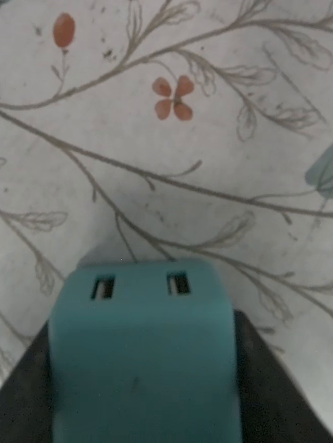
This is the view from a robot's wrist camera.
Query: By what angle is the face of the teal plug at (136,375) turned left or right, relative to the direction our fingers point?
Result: 1 deg left
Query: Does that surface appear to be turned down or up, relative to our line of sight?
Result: down
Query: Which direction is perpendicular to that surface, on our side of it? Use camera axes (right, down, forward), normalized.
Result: (0.06, 0.18, -0.98)
